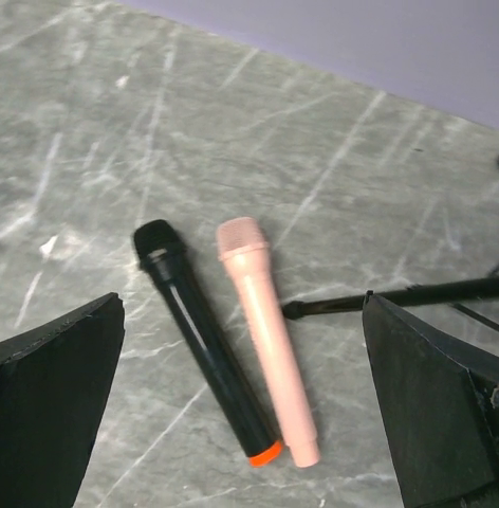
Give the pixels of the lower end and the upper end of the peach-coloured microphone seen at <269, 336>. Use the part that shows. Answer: <307, 466> and <235, 219>
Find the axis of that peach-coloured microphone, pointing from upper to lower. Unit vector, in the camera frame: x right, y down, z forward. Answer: (0.28, 0.96, -0.06)
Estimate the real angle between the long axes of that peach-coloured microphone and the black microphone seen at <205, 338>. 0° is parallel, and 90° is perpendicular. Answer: 11 deg
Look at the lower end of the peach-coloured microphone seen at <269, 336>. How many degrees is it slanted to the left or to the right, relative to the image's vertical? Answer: 16 deg to the right
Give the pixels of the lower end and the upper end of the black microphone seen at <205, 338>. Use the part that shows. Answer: <269, 462> and <147, 223>
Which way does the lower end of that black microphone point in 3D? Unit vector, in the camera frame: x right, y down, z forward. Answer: (0.46, 0.89, -0.06)
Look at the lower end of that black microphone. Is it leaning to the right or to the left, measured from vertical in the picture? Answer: To the right
